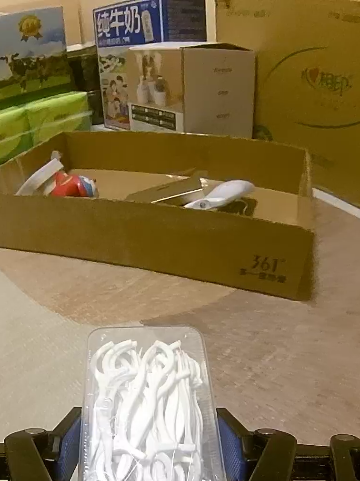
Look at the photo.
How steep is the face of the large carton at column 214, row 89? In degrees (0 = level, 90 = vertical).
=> 89°.
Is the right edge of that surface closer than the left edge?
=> No.
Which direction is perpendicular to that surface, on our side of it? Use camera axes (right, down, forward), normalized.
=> (0.60, 0.41, -0.68)
